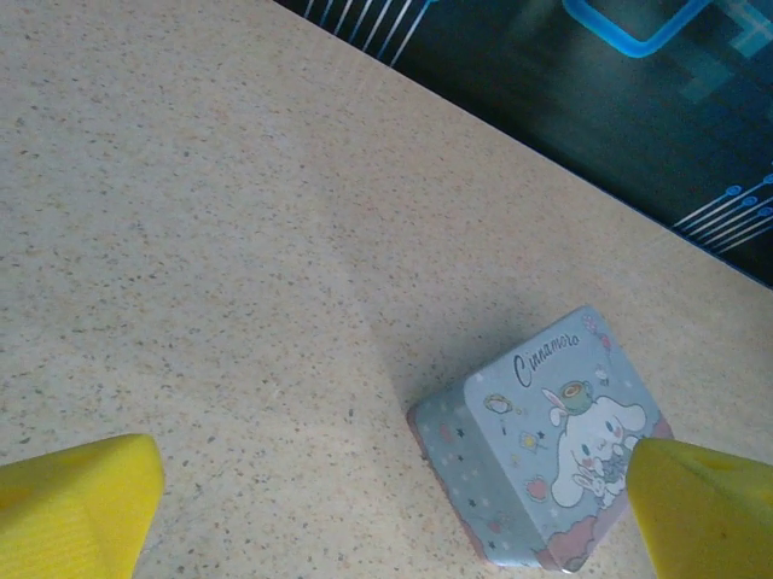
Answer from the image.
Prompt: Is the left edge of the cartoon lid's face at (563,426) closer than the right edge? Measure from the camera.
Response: yes

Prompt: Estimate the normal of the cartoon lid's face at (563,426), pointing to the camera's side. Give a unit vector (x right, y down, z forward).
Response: x=0.46, y=-0.43, z=-0.78

